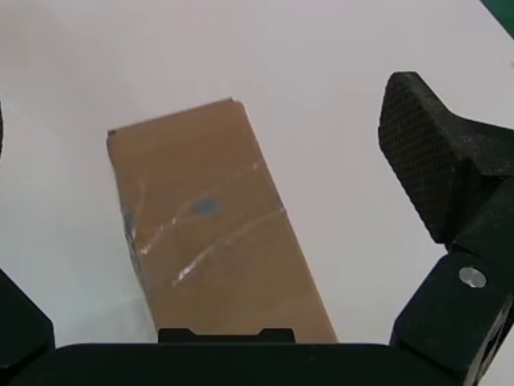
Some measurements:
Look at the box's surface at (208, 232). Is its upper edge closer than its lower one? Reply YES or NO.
NO
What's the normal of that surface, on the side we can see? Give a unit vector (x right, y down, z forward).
[0.08, -0.36, -0.93]
